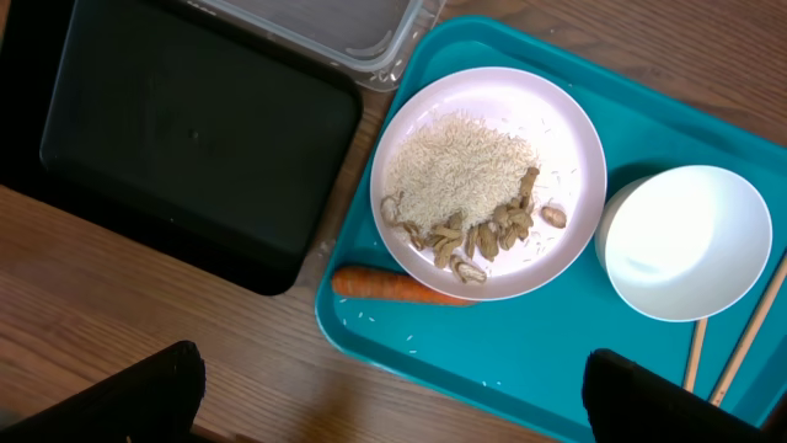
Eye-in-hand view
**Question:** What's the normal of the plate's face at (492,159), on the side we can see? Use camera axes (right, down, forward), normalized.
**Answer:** [-0.02, 0.18, -0.98]

